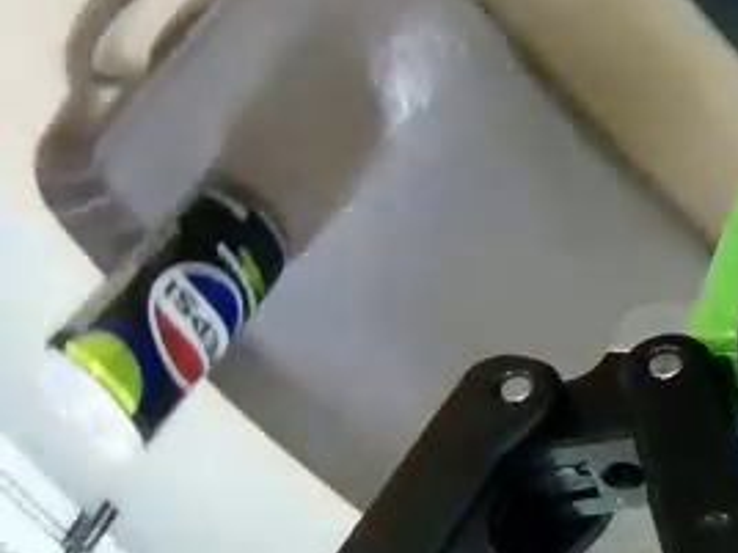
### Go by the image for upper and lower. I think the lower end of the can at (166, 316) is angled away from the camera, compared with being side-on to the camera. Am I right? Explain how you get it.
Ends: lower (75, 424); upper (262, 209)
Axis, upper to lower (right, down, forward): [-0.49, 0.64, -0.59]
Result: no

